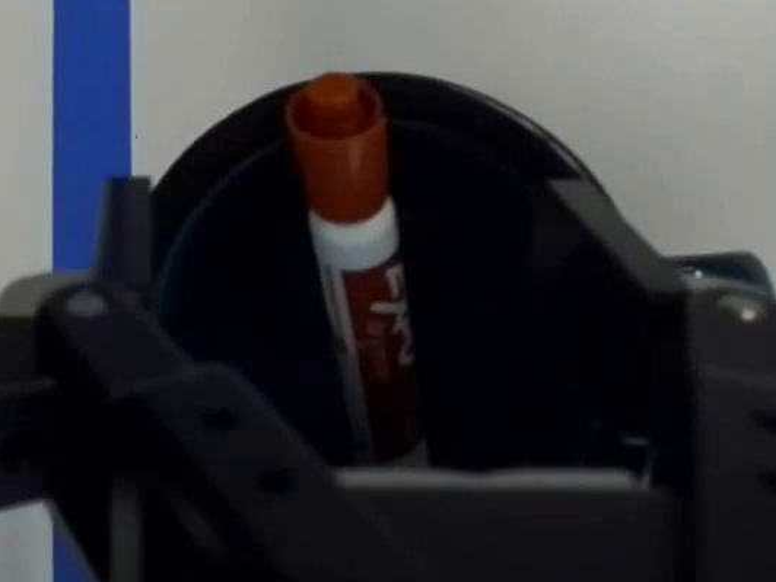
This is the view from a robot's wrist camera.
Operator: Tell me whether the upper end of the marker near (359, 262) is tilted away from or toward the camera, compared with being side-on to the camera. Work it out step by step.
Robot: Ends: upper (326, 74); lower (394, 462)
Axis, lower to upper (right, down, forward): x=-0.10, y=-0.73, z=-0.68
Result: toward the camera
